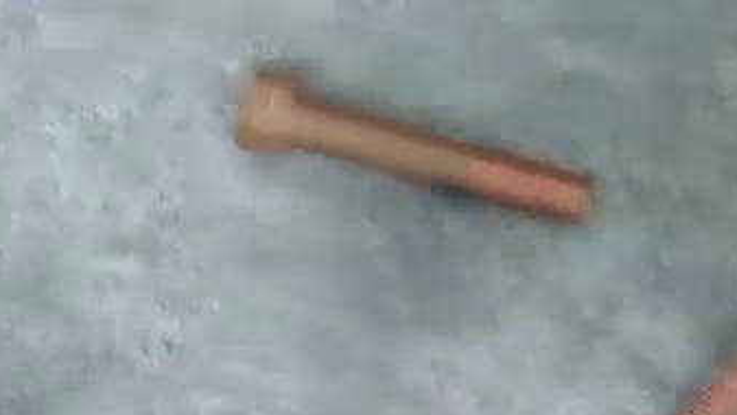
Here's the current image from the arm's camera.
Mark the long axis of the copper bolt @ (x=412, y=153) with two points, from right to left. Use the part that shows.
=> (x=593, y=203) and (x=240, y=105)
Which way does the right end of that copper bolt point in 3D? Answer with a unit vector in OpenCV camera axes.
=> (0.94, 0.28, 0.22)
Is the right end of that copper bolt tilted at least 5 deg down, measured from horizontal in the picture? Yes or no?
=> yes
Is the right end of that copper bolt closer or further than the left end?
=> further
